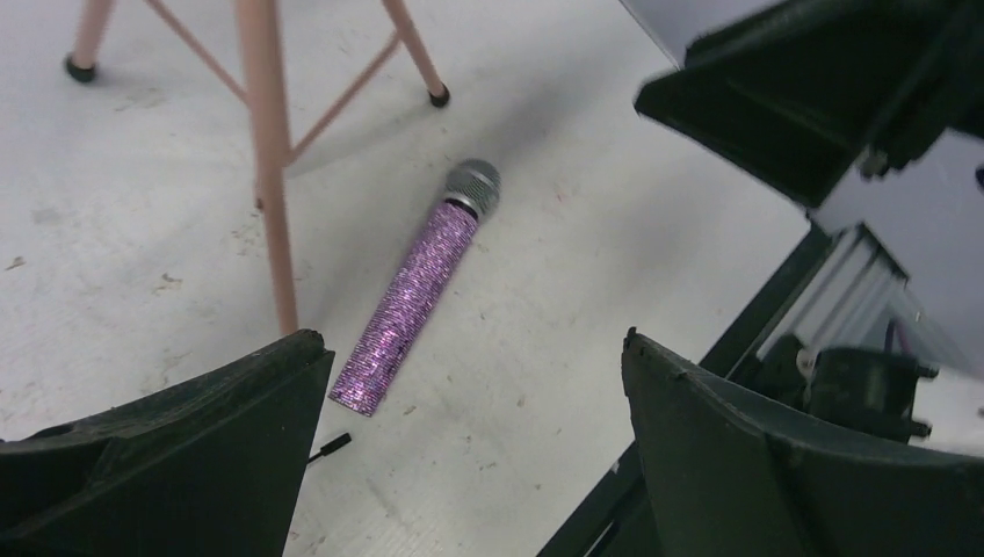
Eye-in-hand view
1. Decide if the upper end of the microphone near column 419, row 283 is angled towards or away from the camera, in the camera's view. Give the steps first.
Ends: upper column 487, row 162; lower column 350, row 409
Axis, lower to upper (right, down, forward): x=0.42, y=-0.84, z=0.35
Result: away from the camera
